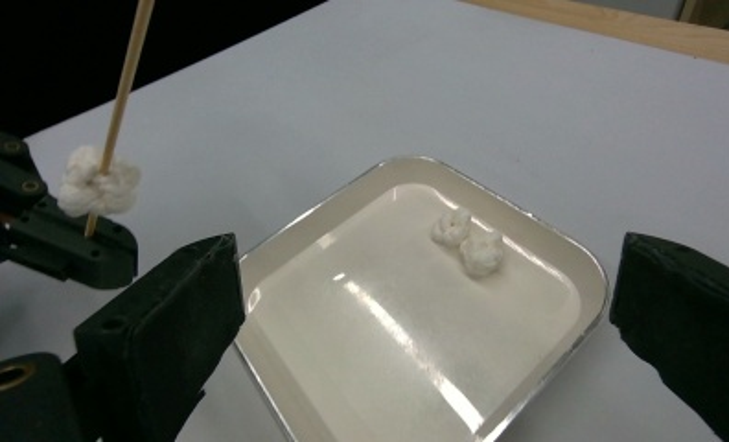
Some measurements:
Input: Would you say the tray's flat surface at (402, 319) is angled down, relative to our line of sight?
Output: No.
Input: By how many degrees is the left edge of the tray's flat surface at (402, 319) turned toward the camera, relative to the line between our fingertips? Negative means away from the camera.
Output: -11
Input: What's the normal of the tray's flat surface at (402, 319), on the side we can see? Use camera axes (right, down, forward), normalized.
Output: (-0.23, -0.66, -0.72)
